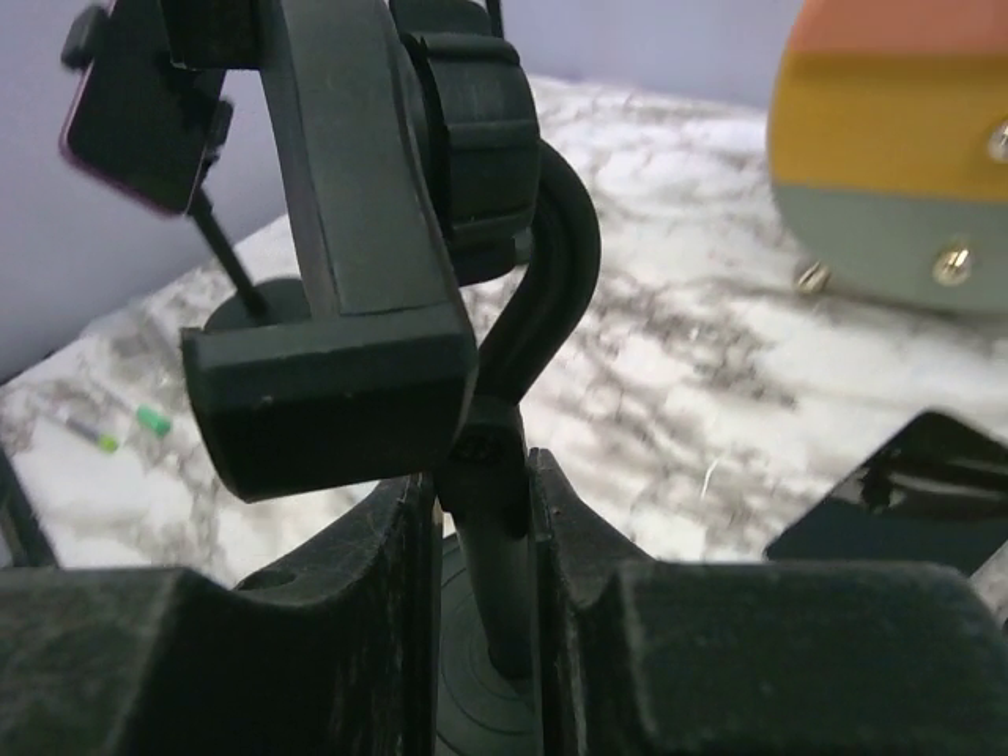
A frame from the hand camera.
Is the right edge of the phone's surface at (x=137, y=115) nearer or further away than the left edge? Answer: further away
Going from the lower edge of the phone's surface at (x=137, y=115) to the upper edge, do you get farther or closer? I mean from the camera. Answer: farther
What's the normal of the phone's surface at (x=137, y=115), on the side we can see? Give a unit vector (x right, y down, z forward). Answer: [0.89, -0.08, -0.45]
